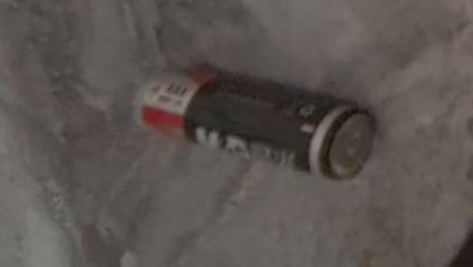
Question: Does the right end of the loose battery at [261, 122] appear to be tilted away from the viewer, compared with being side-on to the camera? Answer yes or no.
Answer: no

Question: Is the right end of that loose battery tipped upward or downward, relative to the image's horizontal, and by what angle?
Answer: down by 15°

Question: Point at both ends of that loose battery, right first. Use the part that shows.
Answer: [371, 151] and [139, 89]

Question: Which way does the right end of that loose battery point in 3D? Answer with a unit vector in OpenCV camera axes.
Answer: [0.68, 0.26, -0.68]

